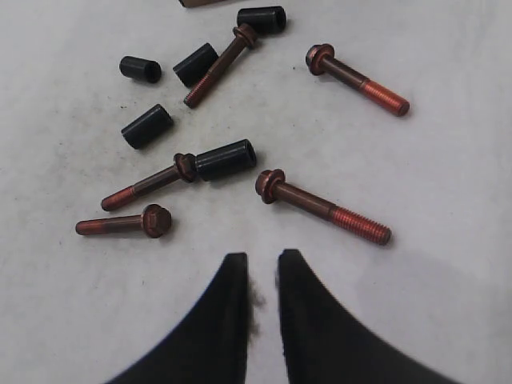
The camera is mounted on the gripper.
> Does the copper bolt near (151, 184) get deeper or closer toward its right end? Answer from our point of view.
Closer
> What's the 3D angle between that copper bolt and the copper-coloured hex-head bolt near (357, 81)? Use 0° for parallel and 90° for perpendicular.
64 degrees
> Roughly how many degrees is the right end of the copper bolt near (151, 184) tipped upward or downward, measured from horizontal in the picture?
26 degrees upward
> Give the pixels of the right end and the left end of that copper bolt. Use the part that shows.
(197, 161) and (102, 208)
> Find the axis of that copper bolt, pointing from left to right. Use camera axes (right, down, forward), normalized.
[0.86, -0.38, -0.33]
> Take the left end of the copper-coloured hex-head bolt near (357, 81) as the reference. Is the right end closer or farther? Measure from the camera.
Closer
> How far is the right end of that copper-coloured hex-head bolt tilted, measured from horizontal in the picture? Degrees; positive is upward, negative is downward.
-33
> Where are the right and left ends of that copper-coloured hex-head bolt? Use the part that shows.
(406, 112) and (309, 50)
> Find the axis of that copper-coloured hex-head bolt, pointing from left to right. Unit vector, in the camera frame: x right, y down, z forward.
[0.58, 0.62, -0.53]
